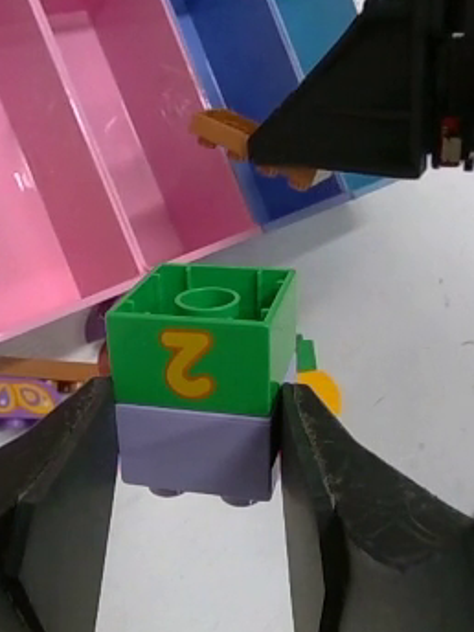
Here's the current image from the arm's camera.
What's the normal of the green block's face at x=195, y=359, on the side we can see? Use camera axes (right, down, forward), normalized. [-0.22, 0.39, -0.90]
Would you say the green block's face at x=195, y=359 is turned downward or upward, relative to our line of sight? downward
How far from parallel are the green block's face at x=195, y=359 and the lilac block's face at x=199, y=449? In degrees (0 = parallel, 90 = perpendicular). 2 deg
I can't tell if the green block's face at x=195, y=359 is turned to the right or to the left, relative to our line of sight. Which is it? to the left
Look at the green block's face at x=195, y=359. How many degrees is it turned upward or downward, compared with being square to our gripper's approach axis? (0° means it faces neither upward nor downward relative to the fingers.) 27 deg upward
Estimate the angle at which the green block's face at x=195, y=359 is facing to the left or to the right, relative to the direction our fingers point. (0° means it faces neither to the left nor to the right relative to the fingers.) 15 deg to the left
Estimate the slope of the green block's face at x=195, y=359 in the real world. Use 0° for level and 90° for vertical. 58 deg
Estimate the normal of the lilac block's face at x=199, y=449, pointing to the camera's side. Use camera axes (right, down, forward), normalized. [-0.20, 0.37, -0.91]
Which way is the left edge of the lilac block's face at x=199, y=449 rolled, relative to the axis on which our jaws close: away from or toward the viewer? away from the viewer
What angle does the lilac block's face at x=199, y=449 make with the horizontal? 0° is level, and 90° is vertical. 56 deg
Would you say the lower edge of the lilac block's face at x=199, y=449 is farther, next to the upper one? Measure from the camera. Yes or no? yes
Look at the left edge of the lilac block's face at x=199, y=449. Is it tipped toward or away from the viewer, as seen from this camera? away from the viewer
